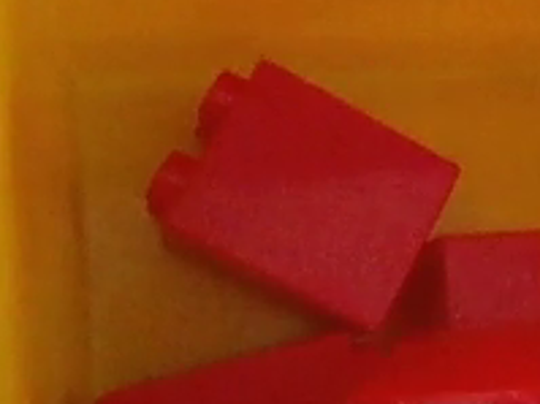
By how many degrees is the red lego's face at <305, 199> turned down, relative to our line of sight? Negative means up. -8
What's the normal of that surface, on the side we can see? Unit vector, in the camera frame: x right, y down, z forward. [0.08, -0.13, -0.99]
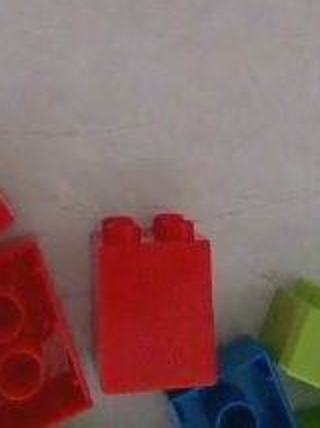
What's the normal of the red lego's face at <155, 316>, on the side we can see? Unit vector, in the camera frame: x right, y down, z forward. [0.16, 0.11, -0.98]
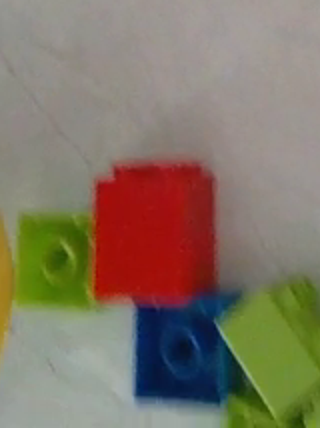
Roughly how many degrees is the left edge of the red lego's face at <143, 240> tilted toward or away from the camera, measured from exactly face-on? Away from the camera by 25°.
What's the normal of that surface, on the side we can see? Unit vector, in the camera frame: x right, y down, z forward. [-0.40, 0.08, -0.91]
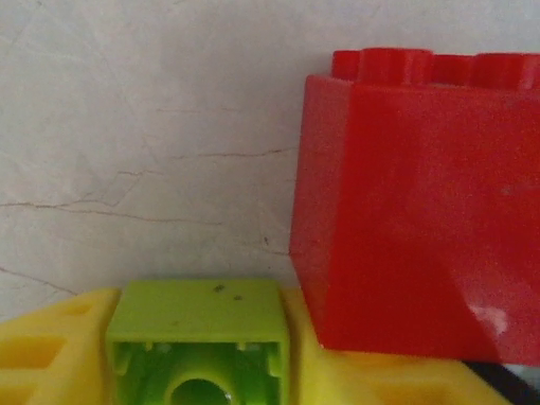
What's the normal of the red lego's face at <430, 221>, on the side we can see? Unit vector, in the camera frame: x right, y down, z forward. [0.08, 0.32, -0.94]
